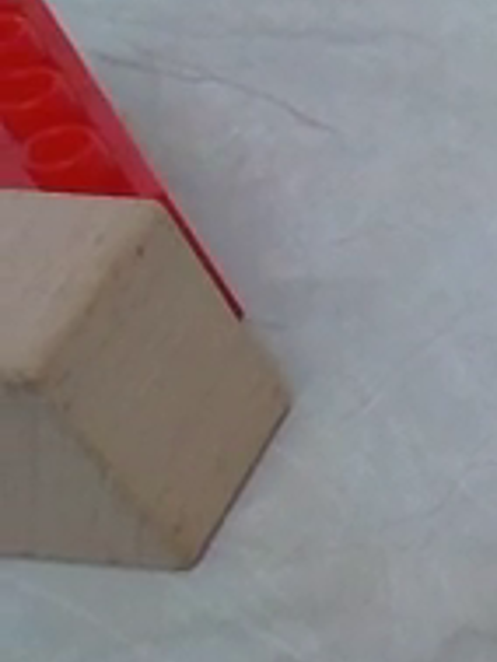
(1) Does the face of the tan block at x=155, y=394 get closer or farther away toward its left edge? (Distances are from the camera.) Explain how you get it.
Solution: Normal (right, down, forward): x=0.80, y=-0.03, z=-0.60
Result: Closer.
